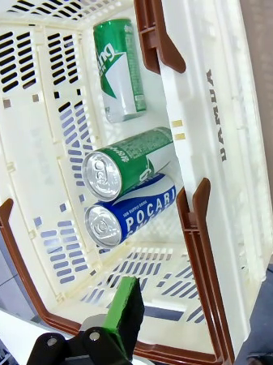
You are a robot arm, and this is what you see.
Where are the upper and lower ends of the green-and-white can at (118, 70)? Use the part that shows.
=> (110, 20) and (127, 120)
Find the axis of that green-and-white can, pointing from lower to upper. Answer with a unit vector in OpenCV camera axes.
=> [-0.24, -0.93, -0.27]
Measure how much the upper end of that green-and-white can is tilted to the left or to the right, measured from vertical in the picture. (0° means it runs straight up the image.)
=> to the left by 10 degrees
